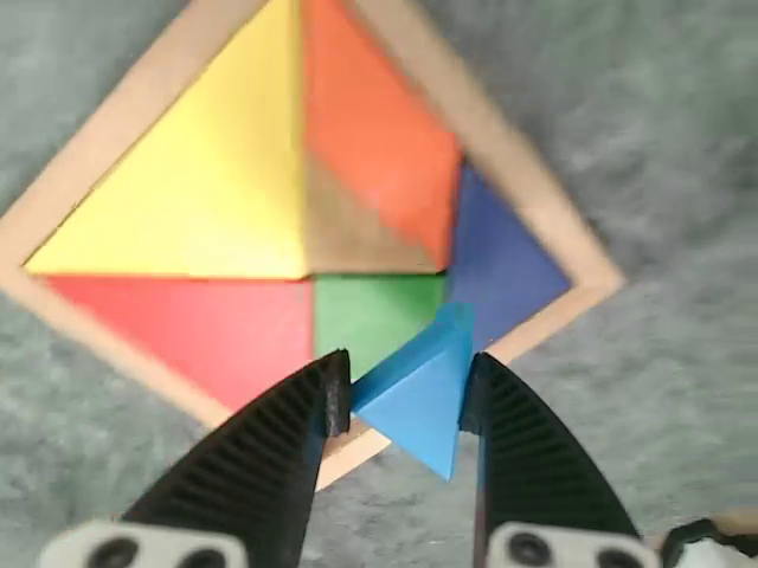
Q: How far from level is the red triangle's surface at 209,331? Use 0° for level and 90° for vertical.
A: 0°
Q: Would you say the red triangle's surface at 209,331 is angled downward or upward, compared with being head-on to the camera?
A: downward
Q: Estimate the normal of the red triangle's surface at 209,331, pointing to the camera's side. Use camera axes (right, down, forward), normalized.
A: [-0.01, 0.54, -0.84]
